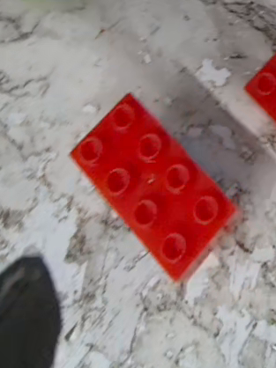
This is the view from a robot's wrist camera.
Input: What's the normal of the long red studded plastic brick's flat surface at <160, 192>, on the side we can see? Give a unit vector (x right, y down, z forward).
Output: x=-0.22, y=-0.11, z=-0.97
